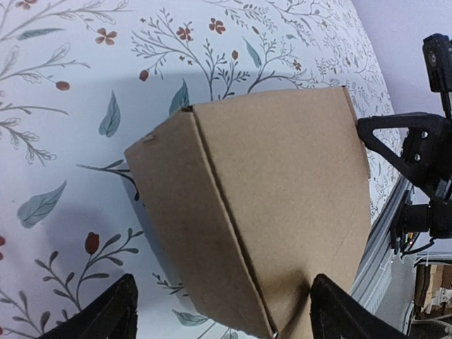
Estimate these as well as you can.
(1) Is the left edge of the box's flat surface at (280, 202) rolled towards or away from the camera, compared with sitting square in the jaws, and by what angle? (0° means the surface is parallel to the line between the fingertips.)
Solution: 43° towards
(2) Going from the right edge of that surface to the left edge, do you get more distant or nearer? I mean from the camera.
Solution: nearer
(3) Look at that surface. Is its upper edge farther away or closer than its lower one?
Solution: farther away
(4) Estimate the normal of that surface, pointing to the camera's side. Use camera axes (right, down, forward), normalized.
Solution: [0.68, -0.17, -0.71]
